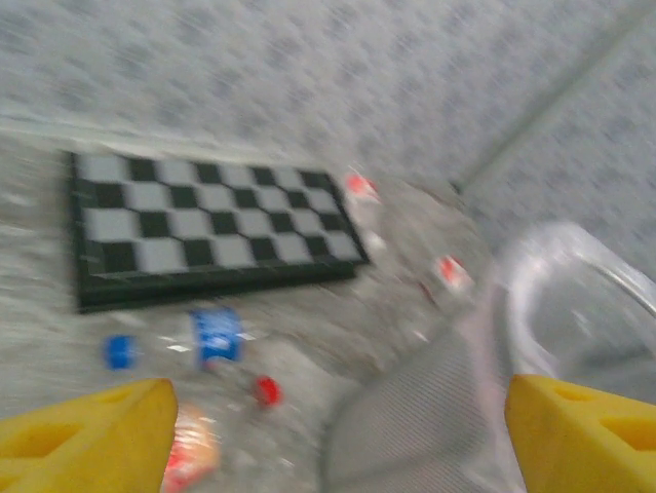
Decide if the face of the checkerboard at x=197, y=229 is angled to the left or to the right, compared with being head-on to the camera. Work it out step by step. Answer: Normal (right, down, forward): x=0.46, y=-0.56, z=-0.69
Result: Right
